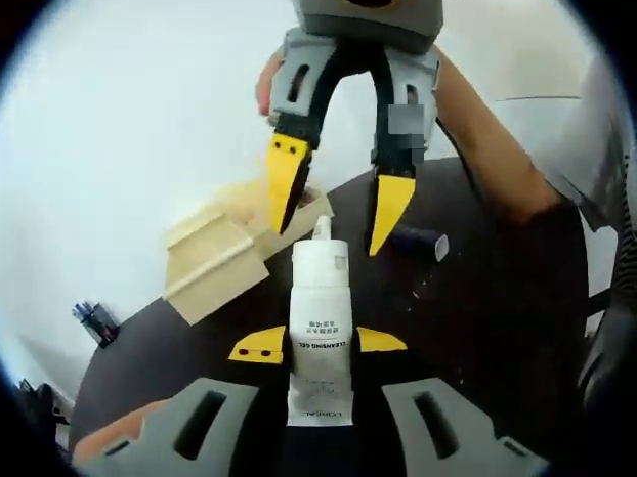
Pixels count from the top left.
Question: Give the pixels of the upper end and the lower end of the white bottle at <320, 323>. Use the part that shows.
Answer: <319, 216> and <320, 428>

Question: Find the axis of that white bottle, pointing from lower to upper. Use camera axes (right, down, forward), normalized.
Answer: [-0.01, -0.97, 0.25]

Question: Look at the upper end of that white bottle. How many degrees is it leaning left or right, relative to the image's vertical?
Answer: 0°.

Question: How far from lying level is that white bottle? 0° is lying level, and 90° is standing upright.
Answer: 47°.

